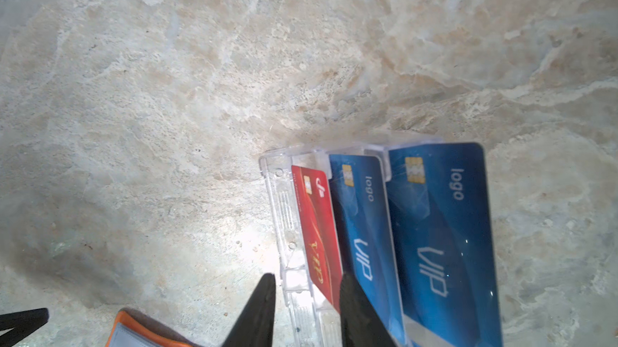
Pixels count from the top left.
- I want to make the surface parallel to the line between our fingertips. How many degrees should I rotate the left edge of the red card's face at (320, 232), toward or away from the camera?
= turn it toward the camera by 63°
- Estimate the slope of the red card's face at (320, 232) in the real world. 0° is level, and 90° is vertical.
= 59°
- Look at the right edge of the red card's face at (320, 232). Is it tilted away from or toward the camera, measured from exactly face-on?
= toward
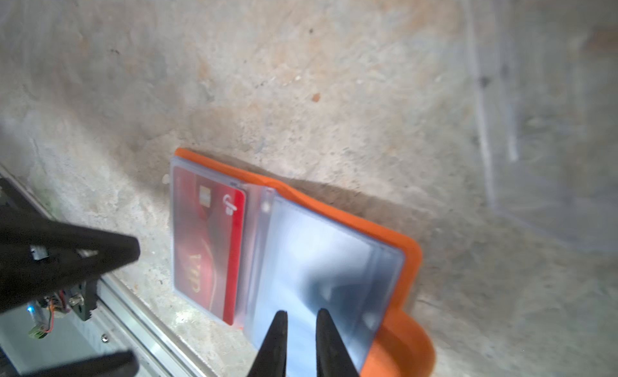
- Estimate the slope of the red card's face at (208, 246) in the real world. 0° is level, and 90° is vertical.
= 2°
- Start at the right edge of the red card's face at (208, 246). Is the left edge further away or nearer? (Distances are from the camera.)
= further away
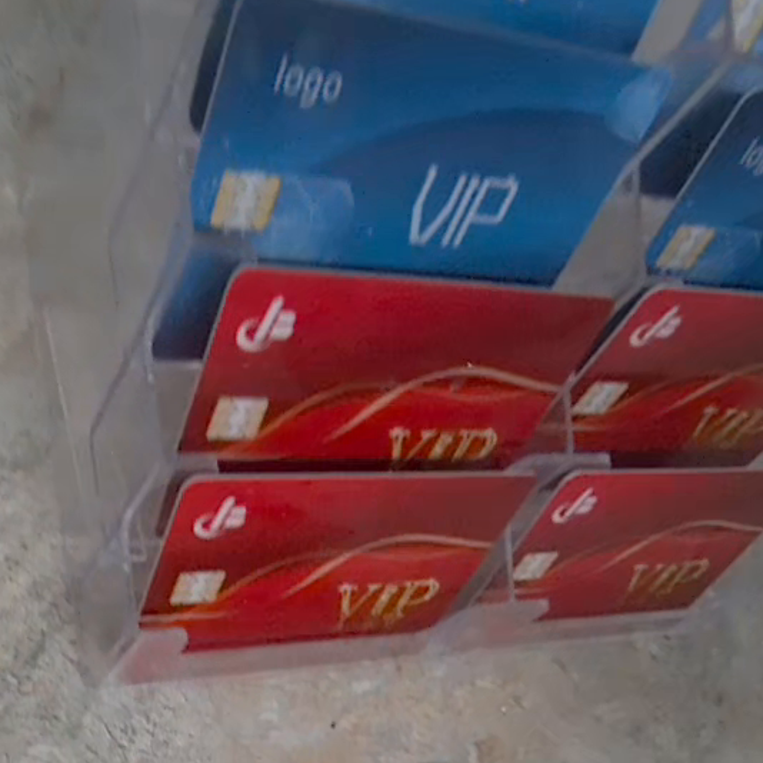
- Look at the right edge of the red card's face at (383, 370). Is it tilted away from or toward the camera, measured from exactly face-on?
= away
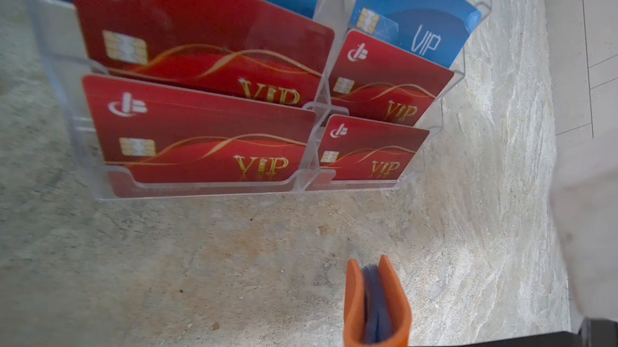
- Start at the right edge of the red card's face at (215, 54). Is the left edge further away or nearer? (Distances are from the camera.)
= nearer
